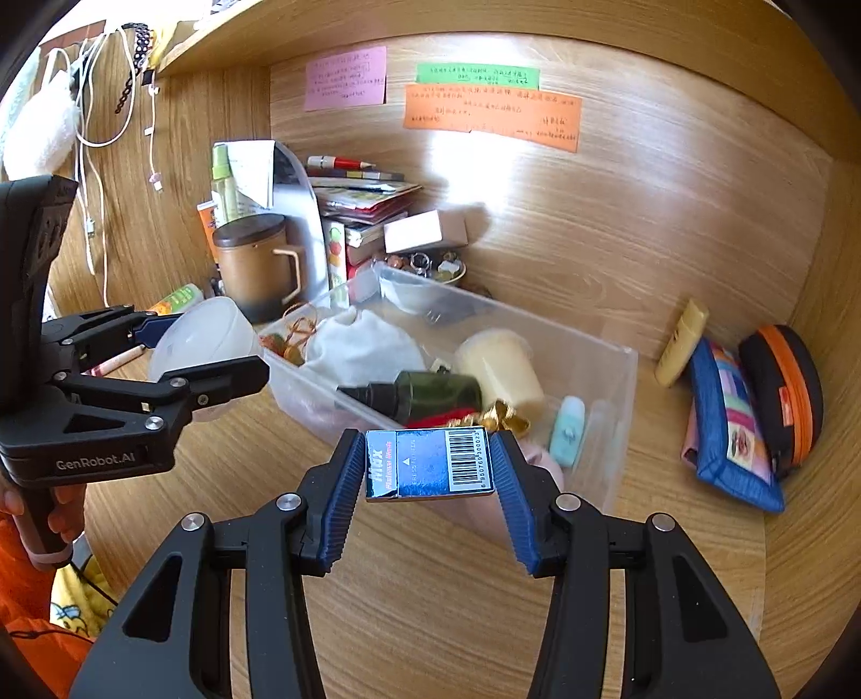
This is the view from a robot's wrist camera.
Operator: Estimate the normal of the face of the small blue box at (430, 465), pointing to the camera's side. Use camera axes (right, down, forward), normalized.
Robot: (0.04, -0.61, -0.79)
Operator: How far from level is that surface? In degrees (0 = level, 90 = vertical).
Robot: 14°
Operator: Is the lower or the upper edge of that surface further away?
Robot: upper
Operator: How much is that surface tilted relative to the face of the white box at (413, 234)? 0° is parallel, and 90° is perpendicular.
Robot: 63°
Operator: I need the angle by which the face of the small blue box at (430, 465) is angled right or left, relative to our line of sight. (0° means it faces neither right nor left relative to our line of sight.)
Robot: right by 3°
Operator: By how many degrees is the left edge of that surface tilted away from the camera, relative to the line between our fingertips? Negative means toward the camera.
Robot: -1
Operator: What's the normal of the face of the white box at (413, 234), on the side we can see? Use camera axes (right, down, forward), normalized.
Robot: (-0.48, 0.29, -0.83)
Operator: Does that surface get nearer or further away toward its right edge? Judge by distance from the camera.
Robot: nearer
